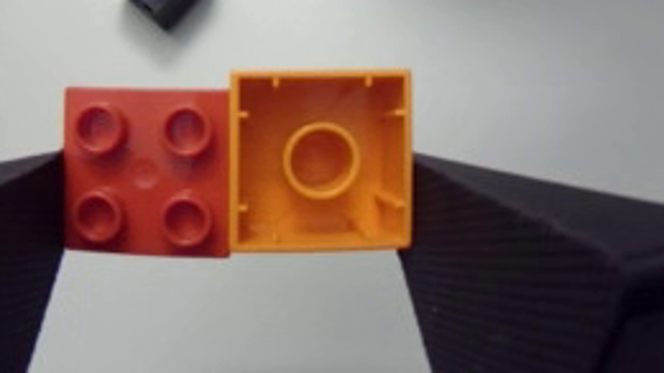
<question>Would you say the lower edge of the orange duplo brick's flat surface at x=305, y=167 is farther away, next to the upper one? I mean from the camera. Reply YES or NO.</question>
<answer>YES</answer>
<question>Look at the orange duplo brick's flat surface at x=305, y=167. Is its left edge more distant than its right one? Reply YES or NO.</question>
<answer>NO</answer>
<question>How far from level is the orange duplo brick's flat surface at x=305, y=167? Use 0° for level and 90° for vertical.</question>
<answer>19 deg.</answer>
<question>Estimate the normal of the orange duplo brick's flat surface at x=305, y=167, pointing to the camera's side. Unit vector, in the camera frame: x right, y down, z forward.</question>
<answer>(0.20, 0.17, -0.96)</answer>
